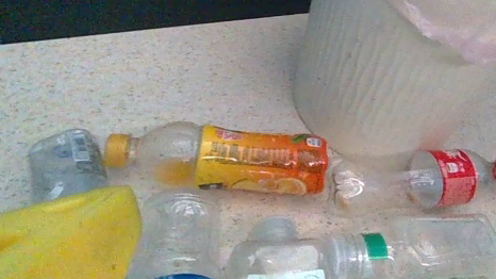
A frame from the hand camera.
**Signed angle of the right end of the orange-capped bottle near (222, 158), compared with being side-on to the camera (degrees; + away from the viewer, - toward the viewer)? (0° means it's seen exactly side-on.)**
-3

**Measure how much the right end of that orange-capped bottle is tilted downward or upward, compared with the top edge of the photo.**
downward by 7°

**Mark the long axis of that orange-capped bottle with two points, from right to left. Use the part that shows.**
(326, 171) and (105, 144)

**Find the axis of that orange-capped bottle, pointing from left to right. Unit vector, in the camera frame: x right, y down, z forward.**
[0.99, 0.14, 0.00]

